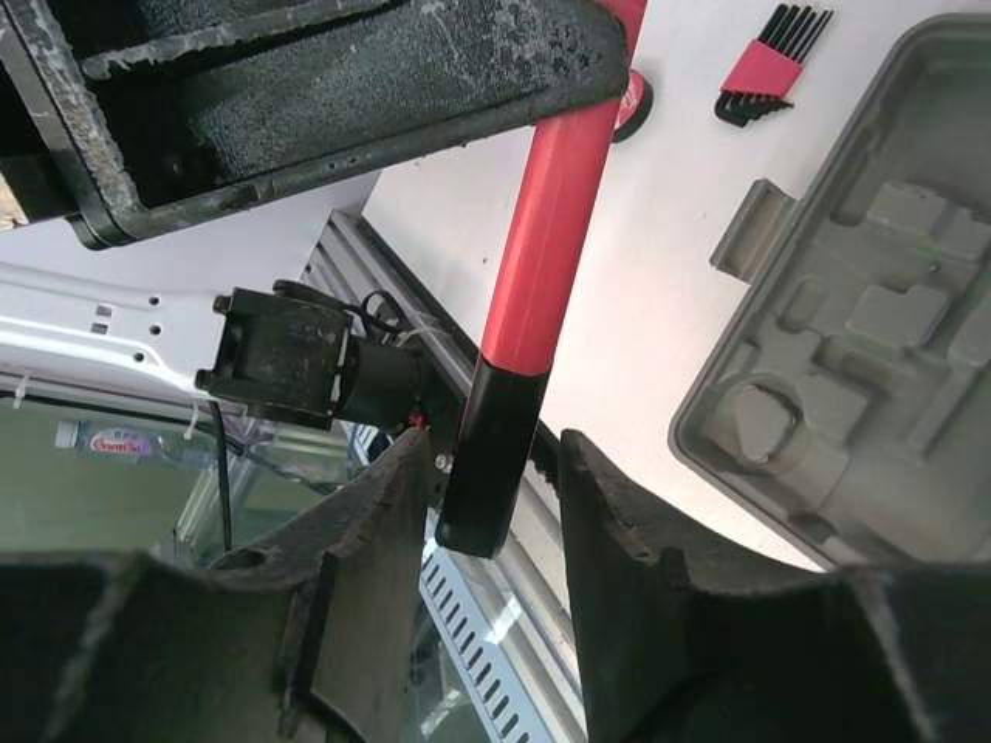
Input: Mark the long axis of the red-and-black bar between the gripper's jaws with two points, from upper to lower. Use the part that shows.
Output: column 582, row 90 and column 465, row 553
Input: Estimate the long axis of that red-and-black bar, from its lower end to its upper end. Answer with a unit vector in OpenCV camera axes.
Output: [0.22, -0.90, -0.38]
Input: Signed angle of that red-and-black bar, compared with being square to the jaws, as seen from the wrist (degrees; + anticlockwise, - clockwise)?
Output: -14
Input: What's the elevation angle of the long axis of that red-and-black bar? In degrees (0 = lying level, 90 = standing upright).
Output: 17 degrees.
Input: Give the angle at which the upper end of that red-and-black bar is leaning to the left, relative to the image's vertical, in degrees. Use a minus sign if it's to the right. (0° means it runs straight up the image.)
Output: -14
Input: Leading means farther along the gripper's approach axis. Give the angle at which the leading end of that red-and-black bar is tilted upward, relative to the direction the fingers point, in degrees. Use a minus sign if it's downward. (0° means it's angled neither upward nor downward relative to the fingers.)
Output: 62
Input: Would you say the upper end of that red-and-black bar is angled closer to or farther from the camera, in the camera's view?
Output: Closer to the camera.
